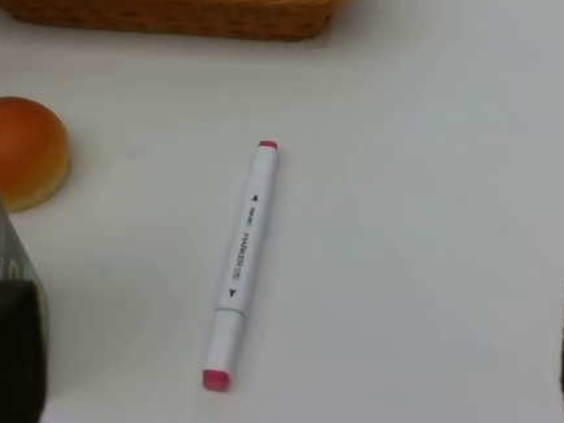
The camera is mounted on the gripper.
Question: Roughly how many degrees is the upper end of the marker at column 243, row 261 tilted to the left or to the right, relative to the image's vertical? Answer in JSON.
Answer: {"direction": "right", "degrees": 12}

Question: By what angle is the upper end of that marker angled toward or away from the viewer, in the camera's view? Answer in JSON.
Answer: {"direction": "away", "degrees": 34}

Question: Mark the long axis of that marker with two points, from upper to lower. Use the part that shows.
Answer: column 269, row 141 and column 215, row 391

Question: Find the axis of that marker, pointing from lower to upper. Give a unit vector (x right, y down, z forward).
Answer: (0.14, -0.78, 0.60)

